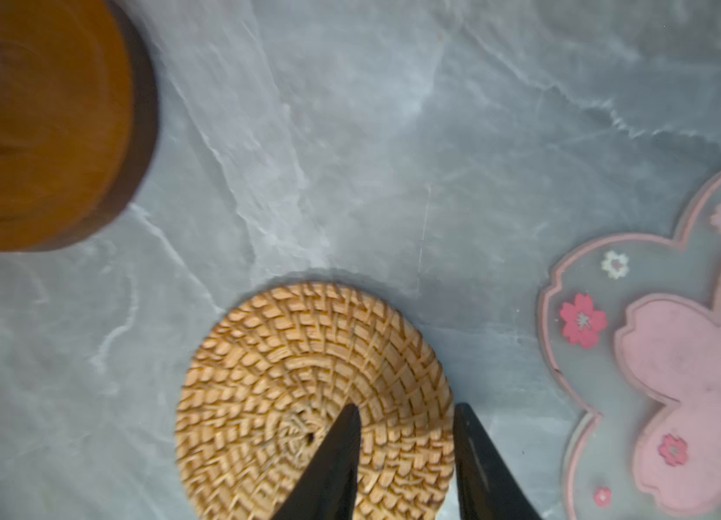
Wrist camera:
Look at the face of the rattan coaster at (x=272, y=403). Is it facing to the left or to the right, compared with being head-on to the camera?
left
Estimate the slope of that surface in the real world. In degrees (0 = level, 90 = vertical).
1 degree
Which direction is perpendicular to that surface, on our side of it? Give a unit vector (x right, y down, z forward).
[-0.21, 0.01, -0.98]
